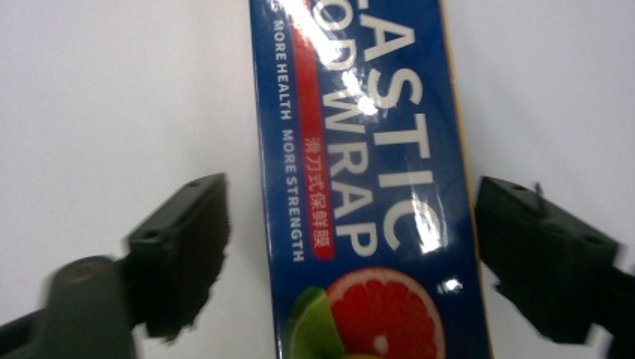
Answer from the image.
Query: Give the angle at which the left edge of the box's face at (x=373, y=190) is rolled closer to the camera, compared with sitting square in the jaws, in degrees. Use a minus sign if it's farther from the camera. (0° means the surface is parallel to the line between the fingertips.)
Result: 4
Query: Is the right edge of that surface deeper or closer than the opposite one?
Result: Deeper.
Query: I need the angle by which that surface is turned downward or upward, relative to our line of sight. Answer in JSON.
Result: {"direction": "up", "degrees": 4}
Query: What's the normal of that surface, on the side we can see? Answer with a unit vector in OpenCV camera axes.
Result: [0.08, -0.11, -0.99]
